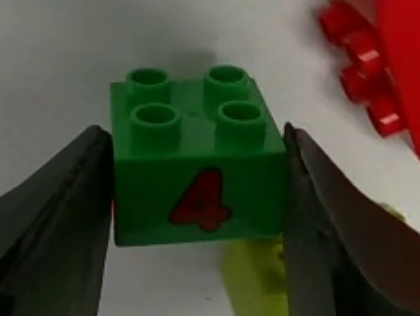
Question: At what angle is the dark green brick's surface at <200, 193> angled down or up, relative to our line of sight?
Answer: Down by 33 deg

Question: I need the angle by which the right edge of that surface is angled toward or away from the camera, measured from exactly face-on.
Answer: Away by 8 deg

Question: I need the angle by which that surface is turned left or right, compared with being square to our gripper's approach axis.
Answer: Right by 10 deg

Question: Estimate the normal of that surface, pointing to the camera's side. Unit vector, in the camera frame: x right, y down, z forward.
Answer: x=0.12, y=0.50, z=-0.86

